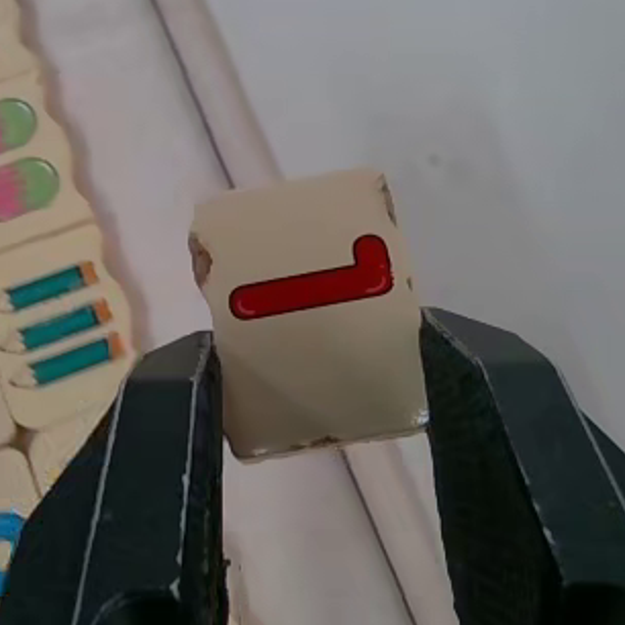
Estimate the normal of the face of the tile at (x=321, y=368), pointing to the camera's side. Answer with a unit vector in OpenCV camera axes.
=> x=0.02, y=0.01, z=-1.00
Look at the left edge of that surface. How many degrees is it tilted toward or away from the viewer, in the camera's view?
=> 2° toward.
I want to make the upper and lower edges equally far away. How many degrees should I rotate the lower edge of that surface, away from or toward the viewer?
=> Turn it 5° toward the viewer.
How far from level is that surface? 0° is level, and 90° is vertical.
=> 14°.
